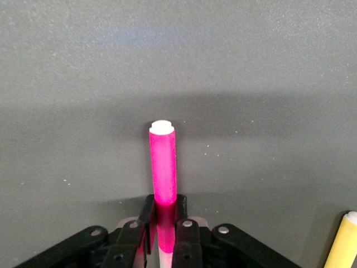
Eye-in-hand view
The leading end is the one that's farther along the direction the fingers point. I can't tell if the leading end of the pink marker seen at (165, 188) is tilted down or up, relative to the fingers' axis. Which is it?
down
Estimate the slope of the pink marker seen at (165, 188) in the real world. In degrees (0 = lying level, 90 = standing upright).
2 deg
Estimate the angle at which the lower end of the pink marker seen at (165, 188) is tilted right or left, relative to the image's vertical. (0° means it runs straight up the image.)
2 deg right
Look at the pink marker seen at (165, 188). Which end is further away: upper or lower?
lower
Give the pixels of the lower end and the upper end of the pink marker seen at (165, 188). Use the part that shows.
(167, 267) and (163, 120)
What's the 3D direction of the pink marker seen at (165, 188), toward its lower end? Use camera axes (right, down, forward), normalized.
(0.01, 0.95, 0.32)
